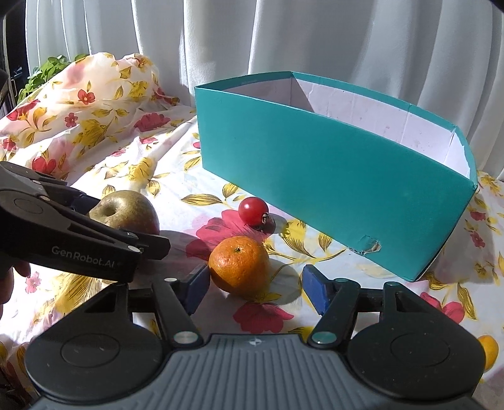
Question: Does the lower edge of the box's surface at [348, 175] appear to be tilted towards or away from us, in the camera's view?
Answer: Away.

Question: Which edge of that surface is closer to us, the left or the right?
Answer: Right.

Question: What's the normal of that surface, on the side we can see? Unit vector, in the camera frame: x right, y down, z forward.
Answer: x=-0.66, y=0.49, z=-0.57

